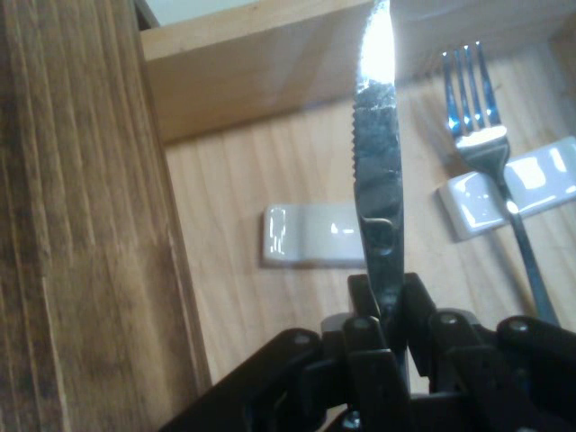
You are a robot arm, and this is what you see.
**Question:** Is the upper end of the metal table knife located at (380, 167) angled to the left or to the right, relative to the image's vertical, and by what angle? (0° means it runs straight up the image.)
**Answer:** To the left by 2°

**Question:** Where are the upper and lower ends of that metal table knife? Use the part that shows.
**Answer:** (376, 0) and (386, 325)

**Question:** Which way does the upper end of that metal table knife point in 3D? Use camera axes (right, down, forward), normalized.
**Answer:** x=-0.06, y=-0.99, z=-0.16

